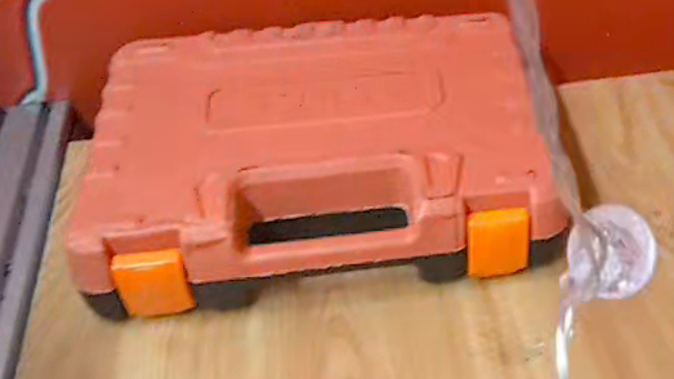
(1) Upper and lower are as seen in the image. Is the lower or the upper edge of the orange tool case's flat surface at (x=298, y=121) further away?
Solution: Upper.
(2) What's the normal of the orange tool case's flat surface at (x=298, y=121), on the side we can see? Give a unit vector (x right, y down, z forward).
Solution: [-0.11, -0.74, -0.66]
